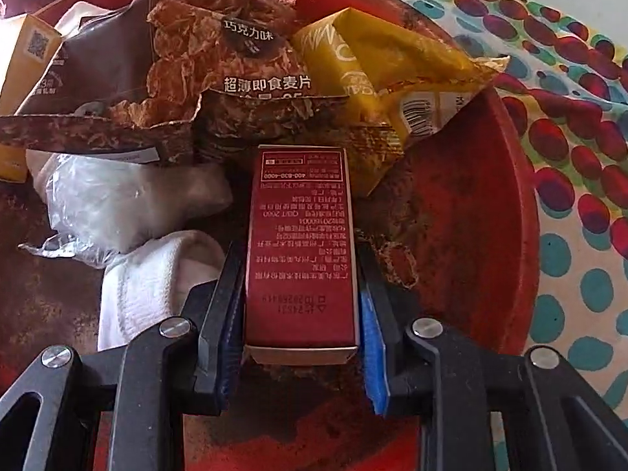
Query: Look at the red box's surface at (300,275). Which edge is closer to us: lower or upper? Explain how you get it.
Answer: Normal (right, down, forward): [0.01, -0.42, -0.91]
Result: The lower edge.
